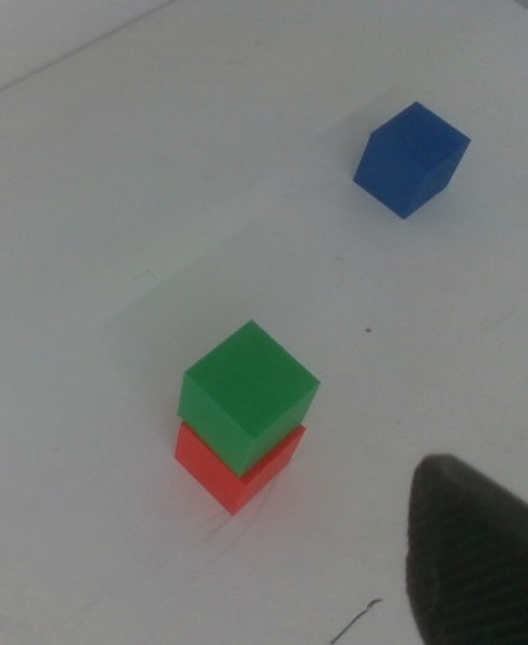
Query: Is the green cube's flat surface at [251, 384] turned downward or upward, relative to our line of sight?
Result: up
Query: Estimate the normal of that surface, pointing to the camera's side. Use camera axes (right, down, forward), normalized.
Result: (0.12, -0.38, -0.92)
